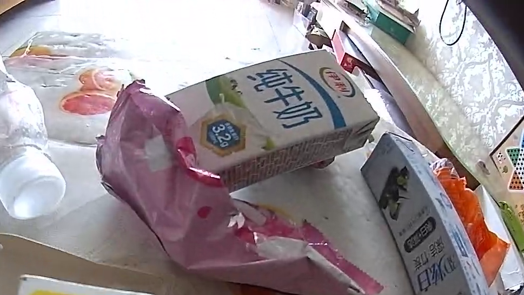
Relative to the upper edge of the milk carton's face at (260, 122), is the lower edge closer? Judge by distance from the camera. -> yes
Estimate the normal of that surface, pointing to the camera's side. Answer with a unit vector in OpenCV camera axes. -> [0.09, -0.47, -0.88]
